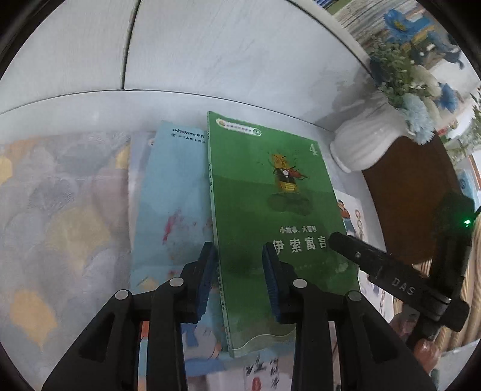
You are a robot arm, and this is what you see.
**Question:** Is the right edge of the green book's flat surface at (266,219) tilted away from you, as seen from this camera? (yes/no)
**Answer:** Yes.

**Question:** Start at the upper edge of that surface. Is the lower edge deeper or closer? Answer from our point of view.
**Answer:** Closer.

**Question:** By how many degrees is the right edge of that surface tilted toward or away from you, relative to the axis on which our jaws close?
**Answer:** 21° away from me.

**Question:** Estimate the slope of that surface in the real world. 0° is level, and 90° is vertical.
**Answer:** 4°.

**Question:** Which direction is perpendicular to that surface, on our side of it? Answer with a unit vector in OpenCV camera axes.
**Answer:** x=0.37, y=-0.45, z=-0.81

